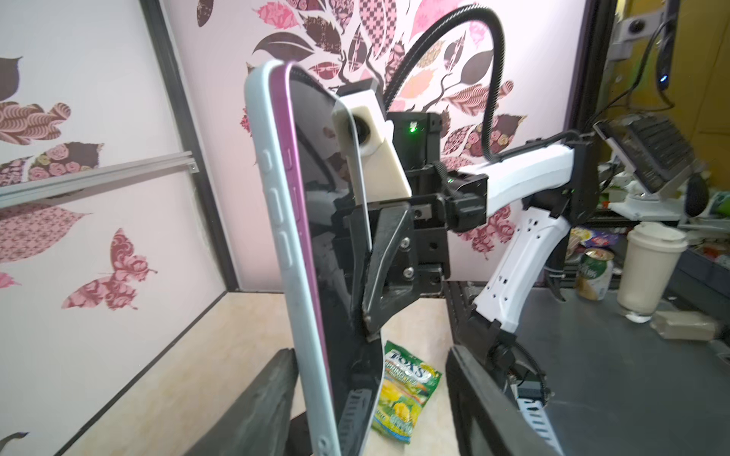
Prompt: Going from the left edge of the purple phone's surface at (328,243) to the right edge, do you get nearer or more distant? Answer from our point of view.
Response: More distant

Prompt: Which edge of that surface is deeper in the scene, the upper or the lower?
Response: Upper

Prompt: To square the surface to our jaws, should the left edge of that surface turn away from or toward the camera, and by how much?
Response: Turn it away from the camera by 76 degrees

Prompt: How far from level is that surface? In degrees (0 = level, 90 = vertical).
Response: 85 degrees

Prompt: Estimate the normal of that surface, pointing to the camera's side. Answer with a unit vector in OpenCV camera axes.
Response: (0.97, -0.11, -0.22)

